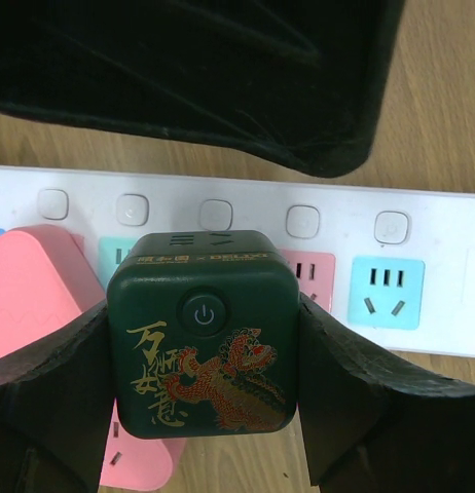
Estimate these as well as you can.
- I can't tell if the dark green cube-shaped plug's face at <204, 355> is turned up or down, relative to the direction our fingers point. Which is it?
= Up
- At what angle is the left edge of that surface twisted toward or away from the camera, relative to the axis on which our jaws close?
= Toward by 2°
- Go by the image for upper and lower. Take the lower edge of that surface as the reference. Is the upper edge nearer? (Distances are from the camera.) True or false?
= True
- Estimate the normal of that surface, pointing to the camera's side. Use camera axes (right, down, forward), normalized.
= [0.07, 0.17, -0.98]
